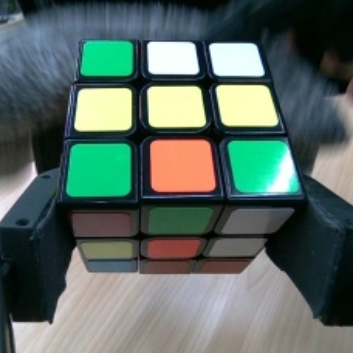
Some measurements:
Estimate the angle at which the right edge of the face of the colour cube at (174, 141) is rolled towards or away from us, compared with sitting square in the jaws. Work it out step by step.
Normal (right, down, forward): [0.10, -0.46, -0.88]
Line between the fingertips: [0.99, 0.00, 0.12]
Result: towards by 1 deg
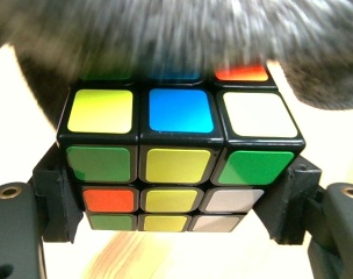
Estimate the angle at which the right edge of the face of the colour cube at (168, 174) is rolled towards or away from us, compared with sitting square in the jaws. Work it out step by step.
Normal (right, down, forward): [0.08, 0.73, -0.68]
Line between the fingertips: [0.99, 0.00, 0.16]
Result: towards by 1 deg
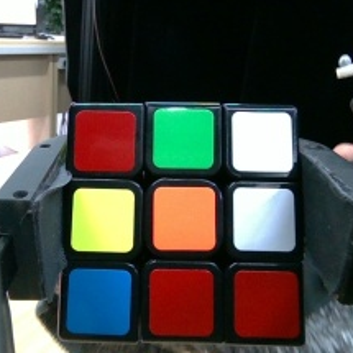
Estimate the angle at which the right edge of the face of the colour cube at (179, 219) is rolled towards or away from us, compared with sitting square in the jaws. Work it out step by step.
Normal (right, down, forward): [0.03, -0.04, -1.00]
Line between the fingertips: [1.00, 0.00, 0.10]
Result: towards by 4 deg
